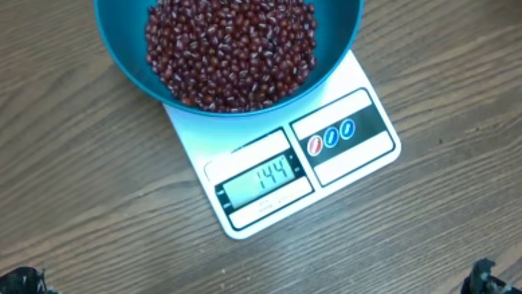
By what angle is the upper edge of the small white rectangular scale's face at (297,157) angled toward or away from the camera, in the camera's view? 4° away from the camera
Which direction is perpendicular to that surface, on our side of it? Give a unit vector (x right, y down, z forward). (0.06, -0.10, -0.99)
